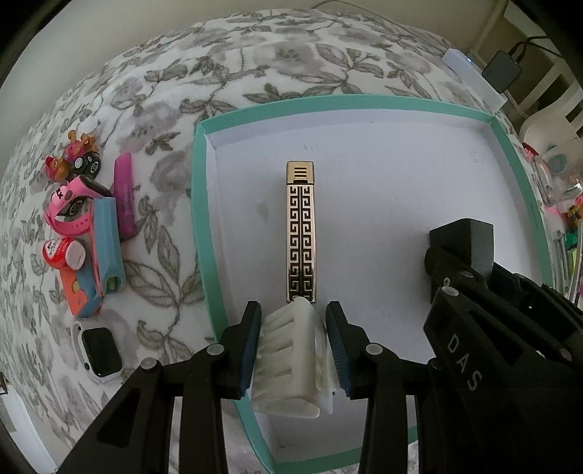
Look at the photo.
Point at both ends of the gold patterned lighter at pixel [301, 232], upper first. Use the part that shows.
[299, 161] and [301, 302]

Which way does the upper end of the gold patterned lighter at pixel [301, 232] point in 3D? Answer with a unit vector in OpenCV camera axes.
(0.00, -0.97, 0.23)

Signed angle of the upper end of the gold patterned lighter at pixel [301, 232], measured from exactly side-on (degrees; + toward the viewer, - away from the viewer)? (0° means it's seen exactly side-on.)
-16

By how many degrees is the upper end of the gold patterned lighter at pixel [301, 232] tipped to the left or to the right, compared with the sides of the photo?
1° left.

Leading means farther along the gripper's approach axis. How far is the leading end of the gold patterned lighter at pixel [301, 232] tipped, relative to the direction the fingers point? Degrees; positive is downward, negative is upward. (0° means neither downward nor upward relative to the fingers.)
-65

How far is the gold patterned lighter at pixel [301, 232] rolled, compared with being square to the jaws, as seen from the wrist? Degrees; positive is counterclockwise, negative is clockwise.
0

